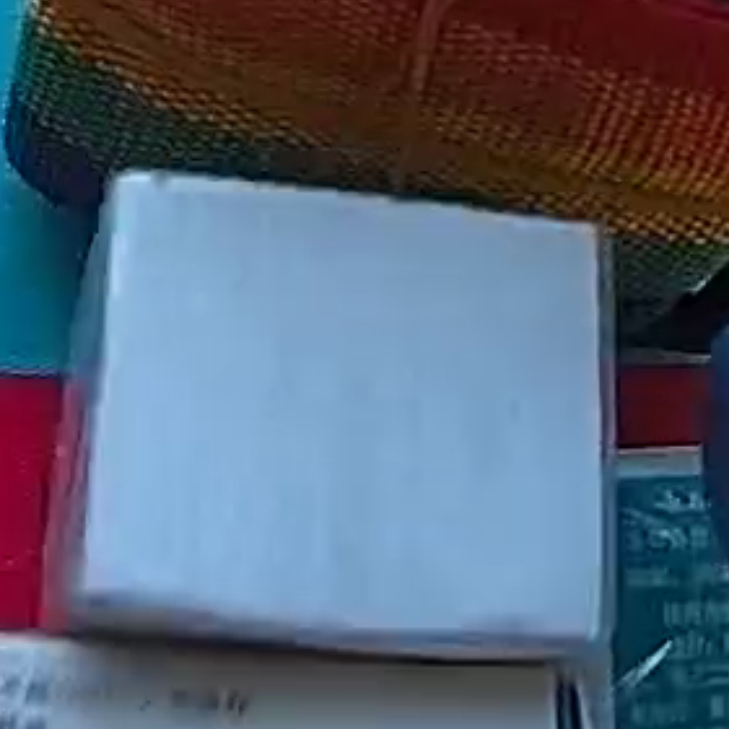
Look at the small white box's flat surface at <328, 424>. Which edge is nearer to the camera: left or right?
The left edge.

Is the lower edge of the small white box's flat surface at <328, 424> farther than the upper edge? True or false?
False.

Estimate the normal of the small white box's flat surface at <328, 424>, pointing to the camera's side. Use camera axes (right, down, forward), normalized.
[0.24, -0.24, -0.94]

